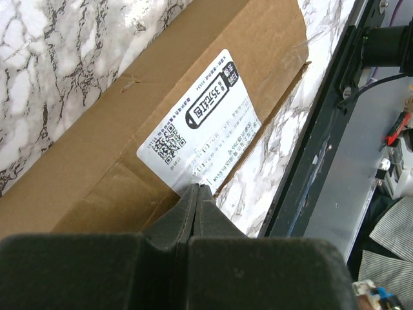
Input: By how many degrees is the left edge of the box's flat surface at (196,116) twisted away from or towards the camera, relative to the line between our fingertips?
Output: towards the camera by 41 degrees
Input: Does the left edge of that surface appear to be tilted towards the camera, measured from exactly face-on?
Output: yes
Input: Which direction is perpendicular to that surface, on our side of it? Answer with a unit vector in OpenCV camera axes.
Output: x=0.65, y=0.22, z=-0.73
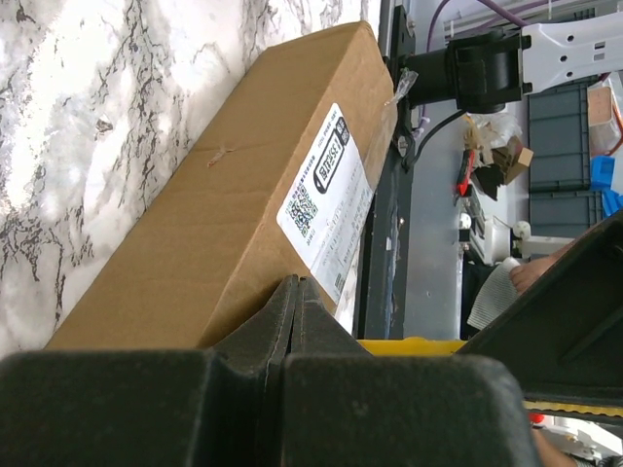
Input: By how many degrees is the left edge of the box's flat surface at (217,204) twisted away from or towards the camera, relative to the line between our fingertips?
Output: away from the camera by 24 degrees
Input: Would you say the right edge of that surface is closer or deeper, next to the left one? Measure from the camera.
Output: closer
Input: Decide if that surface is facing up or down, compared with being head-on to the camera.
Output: up
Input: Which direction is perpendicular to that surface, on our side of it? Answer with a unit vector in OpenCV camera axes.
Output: x=-0.42, y=-0.59, z=-0.69
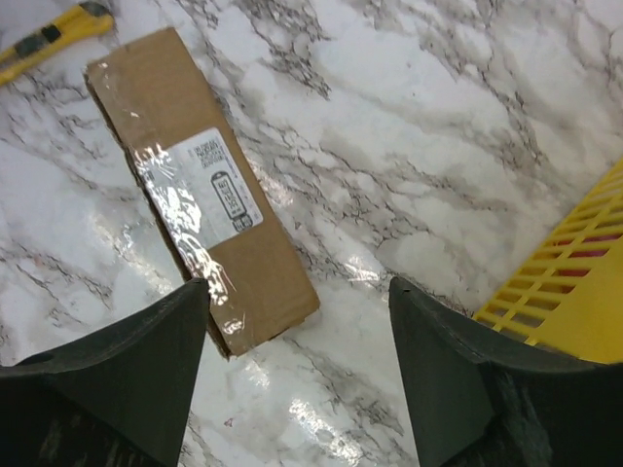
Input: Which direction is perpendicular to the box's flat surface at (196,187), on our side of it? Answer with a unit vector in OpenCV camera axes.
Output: x=0.02, y=-0.06, z=-1.00
